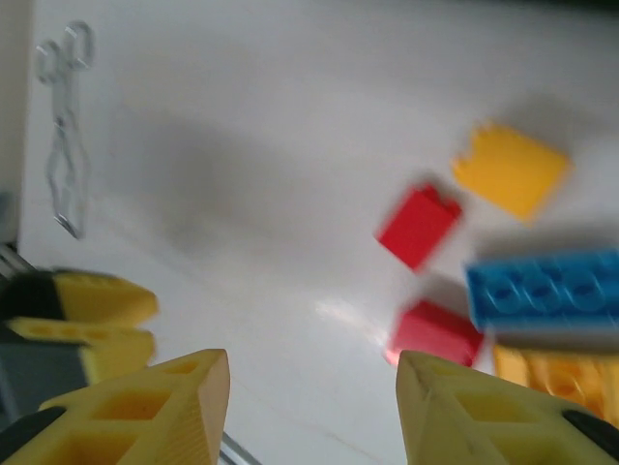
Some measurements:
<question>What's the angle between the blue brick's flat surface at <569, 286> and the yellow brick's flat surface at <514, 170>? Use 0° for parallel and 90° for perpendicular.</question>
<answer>1 deg</answer>
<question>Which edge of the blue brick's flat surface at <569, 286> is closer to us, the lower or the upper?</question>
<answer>upper</answer>
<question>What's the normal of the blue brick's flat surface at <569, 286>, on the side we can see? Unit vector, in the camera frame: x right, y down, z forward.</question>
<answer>[-0.55, 0.09, -0.83]</answer>
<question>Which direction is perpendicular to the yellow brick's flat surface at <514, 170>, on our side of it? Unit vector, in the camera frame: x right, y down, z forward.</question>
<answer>[-0.54, 0.08, -0.84]</answer>
